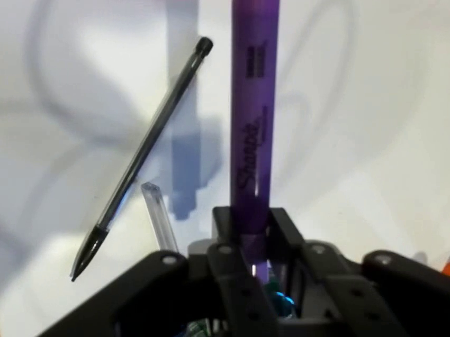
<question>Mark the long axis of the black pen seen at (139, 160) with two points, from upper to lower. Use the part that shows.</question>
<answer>(207, 37) and (71, 281)</answer>
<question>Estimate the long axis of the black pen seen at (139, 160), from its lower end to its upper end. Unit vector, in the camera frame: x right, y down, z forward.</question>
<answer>(0.48, -0.87, 0.13)</answer>
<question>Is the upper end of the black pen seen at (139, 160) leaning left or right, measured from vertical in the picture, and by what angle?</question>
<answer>right by 29°</answer>
